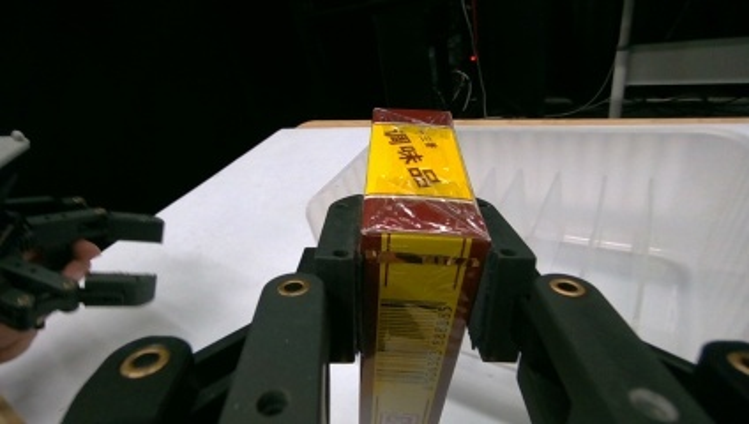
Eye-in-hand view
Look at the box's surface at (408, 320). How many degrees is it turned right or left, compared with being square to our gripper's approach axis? Left by 1°.
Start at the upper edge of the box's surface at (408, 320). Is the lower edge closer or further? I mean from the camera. Further.
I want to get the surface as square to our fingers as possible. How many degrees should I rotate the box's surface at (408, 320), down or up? Turn it up by 15°.
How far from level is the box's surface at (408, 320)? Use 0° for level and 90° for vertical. 89°.
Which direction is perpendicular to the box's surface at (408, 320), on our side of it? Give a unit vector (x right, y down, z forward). [-0.01, 0.55, -0.84]
